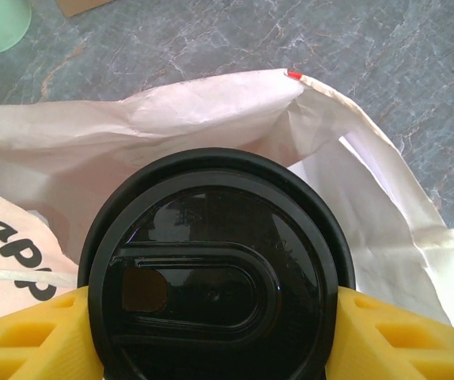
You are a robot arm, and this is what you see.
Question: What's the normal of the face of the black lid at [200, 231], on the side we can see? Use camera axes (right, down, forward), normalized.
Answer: (0.03, -0.11, -0.99)

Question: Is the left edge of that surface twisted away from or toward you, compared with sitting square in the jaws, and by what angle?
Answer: 0 degrees

